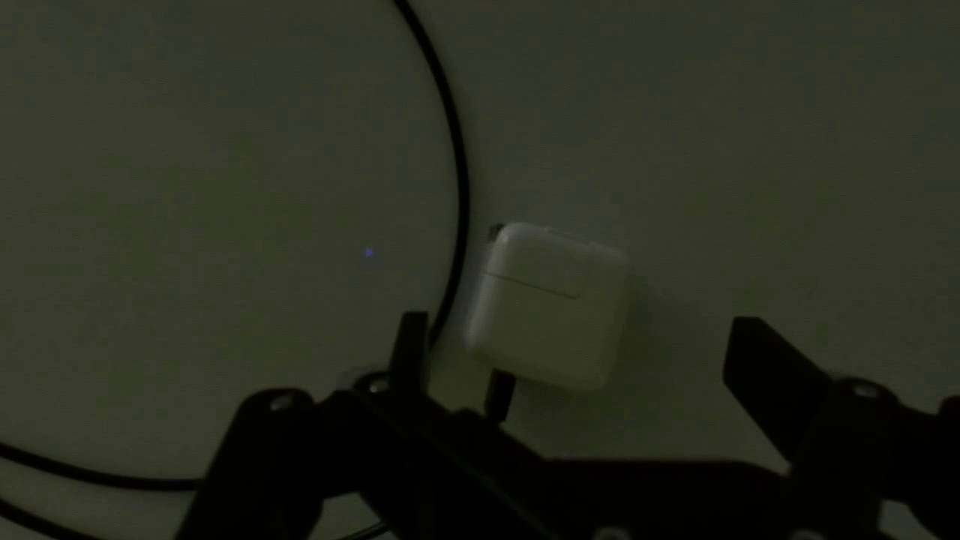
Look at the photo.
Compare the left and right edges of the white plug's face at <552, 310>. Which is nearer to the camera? the left edge
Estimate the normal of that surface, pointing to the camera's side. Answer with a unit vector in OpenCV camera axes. (0.09, 0.06, -0.99)
